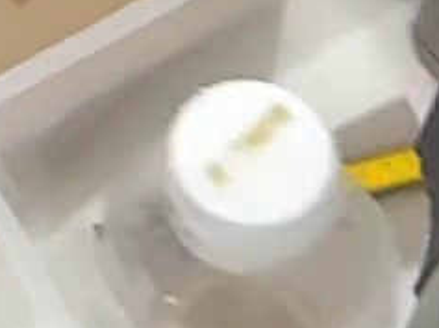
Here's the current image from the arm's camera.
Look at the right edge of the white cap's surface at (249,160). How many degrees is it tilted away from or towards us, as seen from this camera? away from us by 6 degrees
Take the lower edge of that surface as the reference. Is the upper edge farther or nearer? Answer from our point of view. farther
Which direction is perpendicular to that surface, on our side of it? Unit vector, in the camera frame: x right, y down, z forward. x=0.06, y=-0.34, z=-0.94
